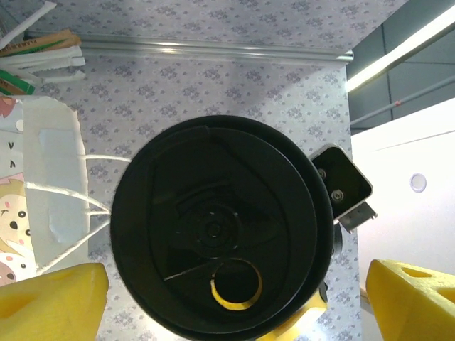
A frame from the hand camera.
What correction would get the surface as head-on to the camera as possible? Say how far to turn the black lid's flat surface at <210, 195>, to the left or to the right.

turn it 7 degrees right

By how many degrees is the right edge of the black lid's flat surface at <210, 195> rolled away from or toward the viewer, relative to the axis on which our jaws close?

2 degrees toward

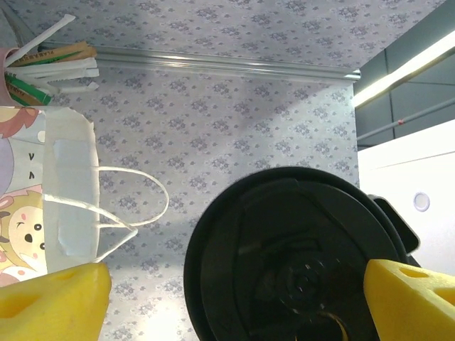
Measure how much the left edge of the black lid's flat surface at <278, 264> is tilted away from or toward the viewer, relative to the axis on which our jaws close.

2 degrees away

